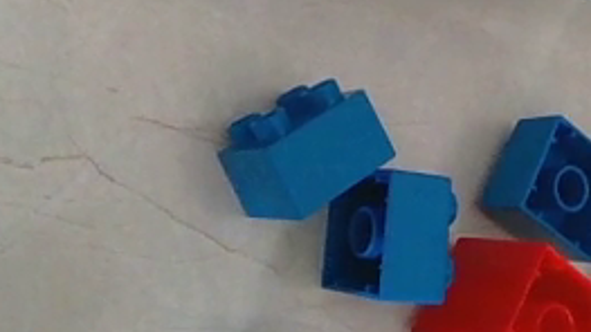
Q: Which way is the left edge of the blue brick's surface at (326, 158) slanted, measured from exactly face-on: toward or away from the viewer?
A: Toward
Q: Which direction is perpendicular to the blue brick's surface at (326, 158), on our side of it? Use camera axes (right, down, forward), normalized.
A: [0.42, 0.00, -0.91]
